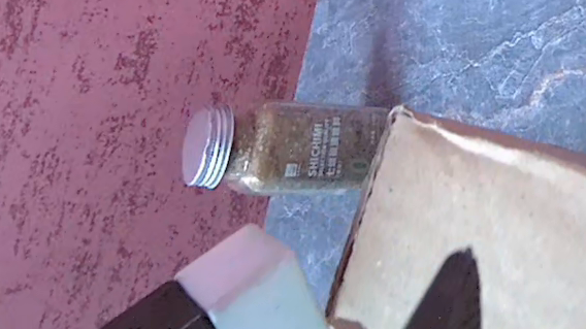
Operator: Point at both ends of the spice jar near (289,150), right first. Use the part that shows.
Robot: (387,151) and (182,148)
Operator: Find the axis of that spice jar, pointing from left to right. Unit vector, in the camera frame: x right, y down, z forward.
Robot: x=0.94, y=0.06, z=0.33
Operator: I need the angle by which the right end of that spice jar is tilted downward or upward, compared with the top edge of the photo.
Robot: 1° down
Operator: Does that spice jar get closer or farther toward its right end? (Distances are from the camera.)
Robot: Farther
